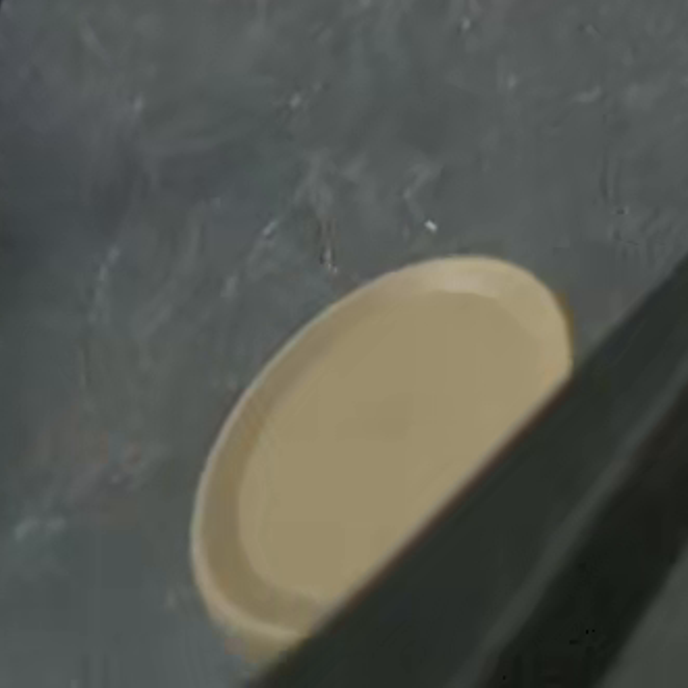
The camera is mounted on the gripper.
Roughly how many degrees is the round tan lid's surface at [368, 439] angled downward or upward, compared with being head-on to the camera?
27 degrees up

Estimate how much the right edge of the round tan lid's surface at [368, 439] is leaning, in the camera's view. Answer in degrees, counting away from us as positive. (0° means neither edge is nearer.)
-23

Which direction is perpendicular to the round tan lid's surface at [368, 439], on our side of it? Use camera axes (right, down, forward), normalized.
[-0.35, -0.47, -0.81]

